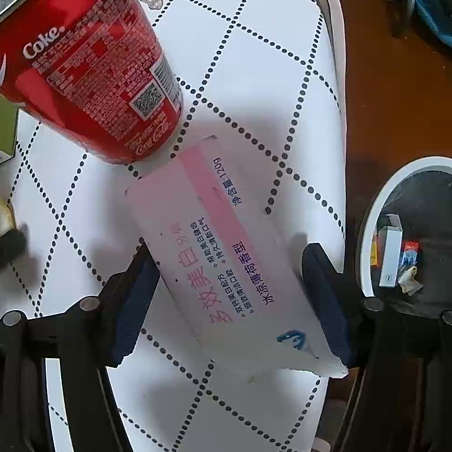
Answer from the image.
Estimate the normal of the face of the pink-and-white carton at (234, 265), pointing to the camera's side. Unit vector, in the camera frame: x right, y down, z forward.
(-0.15, -0.01, -0.99)
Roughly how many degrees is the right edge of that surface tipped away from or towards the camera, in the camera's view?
7 degrees towards
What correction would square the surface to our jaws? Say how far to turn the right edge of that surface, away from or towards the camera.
turn it 8 degrees away from the camera
